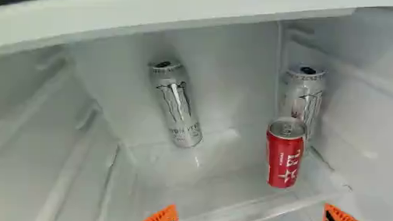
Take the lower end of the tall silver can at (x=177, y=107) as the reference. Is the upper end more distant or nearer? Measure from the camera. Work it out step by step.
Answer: Ends: upper (x=163, y=61); lower (x=189, y=147)
Axis, lower to upper (right, down, forward): x=-0.17, y=-0.87, z=-0.46
Result: nearer
